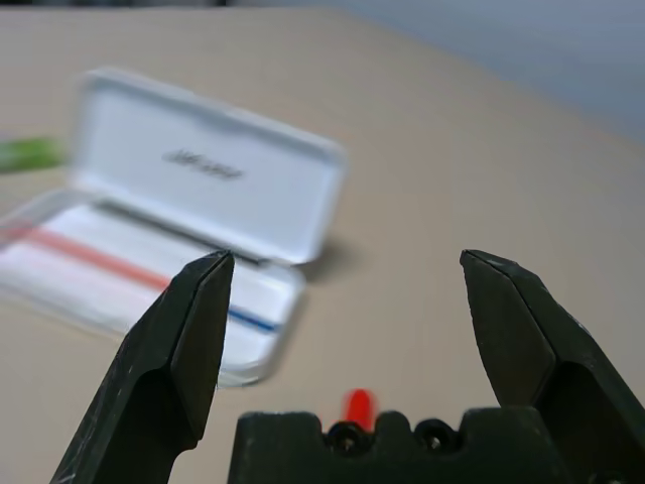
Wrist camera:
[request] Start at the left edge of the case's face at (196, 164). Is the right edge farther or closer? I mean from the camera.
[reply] Closer.
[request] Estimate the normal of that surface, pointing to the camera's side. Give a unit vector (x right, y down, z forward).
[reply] (-0.15, 0.16, -0.98)
